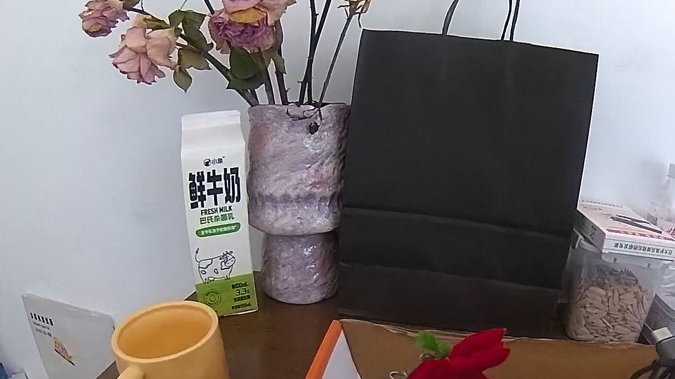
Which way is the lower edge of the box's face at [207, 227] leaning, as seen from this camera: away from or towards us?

away

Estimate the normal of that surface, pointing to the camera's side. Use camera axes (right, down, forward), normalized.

[0.33, 0.17, -0.93]

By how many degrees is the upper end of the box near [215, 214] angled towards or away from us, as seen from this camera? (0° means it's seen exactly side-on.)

12 deg towards

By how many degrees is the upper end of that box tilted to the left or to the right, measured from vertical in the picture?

6 deg left

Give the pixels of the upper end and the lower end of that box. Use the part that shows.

[210, 111] and [230, 315]

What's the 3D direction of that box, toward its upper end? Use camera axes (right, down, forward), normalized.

[-0.03, -0.99, -0.17]

